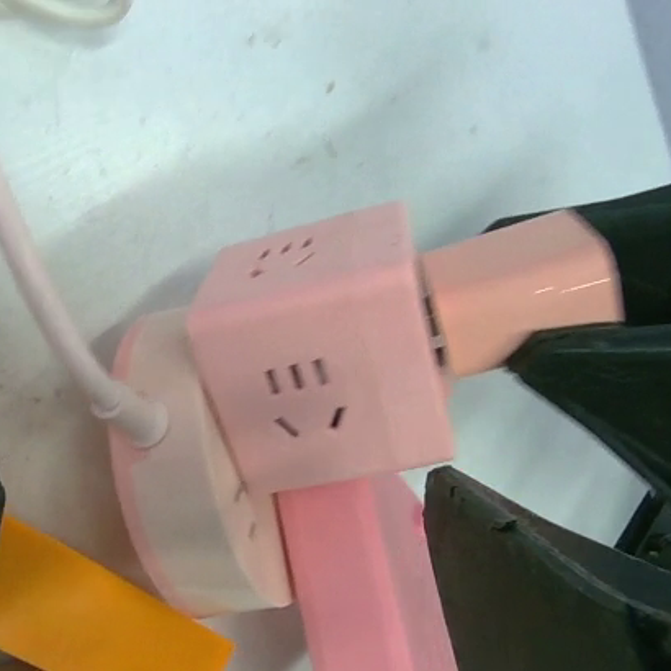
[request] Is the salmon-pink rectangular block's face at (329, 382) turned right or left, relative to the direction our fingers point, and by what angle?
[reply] Left by 11°.
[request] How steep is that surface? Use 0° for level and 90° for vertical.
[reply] 54°.
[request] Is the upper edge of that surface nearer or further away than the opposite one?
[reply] Nearer.
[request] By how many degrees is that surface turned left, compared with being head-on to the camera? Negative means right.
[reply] 4
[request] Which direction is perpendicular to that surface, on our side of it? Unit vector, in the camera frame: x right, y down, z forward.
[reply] (-0.06, 0.38, -0.92)
